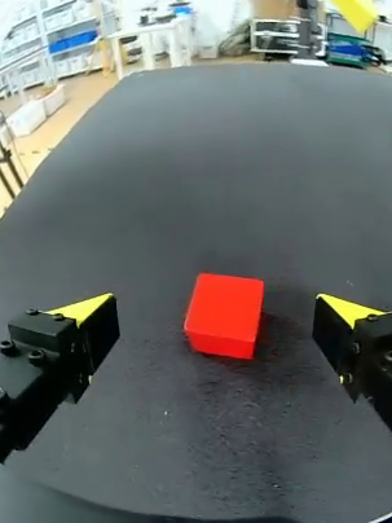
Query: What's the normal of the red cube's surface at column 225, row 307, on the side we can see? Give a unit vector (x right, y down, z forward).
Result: [-0.18, -0.51, -0.84]
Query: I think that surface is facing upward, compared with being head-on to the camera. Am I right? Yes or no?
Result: yes
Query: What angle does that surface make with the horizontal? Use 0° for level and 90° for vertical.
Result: 5 degrees
